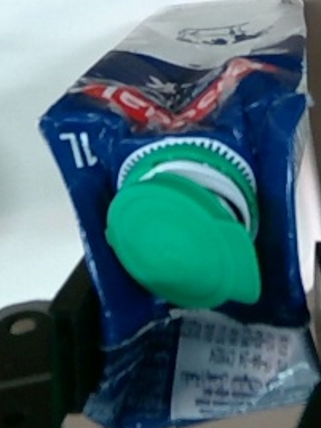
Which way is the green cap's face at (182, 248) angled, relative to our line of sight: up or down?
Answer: down
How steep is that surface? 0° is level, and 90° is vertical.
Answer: 19°
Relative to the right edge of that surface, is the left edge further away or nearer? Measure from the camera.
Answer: further away
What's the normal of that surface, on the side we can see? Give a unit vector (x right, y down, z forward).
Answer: [-0.37, 0.59, -0.72]
